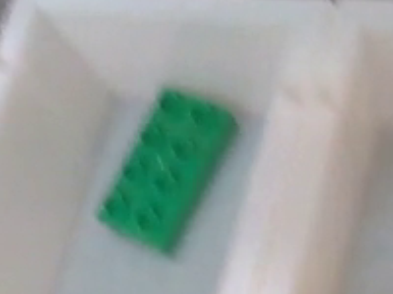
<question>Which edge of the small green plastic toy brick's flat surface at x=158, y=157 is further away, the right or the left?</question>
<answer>Left.</answer>
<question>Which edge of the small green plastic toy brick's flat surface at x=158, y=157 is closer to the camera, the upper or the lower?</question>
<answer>Lower.</answer>
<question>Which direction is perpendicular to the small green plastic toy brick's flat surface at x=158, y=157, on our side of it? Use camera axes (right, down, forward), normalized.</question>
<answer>(-0.28, -0.35, -0.89)</answer>
